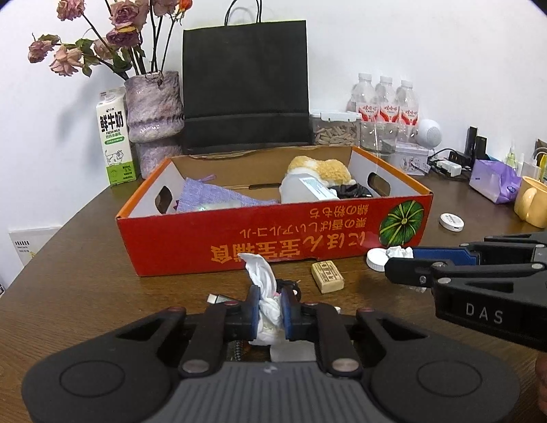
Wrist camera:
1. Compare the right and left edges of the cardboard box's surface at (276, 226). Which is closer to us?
The left edge.
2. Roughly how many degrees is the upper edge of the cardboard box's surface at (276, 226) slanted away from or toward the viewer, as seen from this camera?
32 degrees toward the viewer.
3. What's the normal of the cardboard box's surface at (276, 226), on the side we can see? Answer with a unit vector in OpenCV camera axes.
(0.14, 0.48, -0.87)
